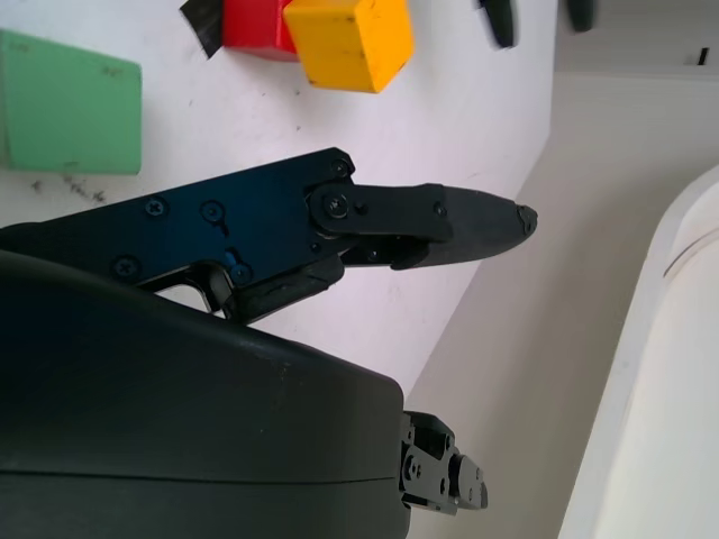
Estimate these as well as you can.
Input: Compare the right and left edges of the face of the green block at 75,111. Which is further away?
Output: right
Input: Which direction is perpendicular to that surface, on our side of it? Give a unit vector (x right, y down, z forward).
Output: (0.80, 0.28, -0.53)
